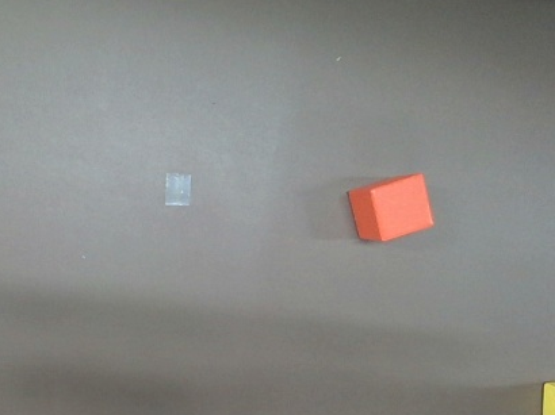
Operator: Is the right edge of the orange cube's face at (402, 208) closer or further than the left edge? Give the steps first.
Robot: Normal (right, down, forward): x=0.28, y=0.02, z=-0.96
Result: Further.
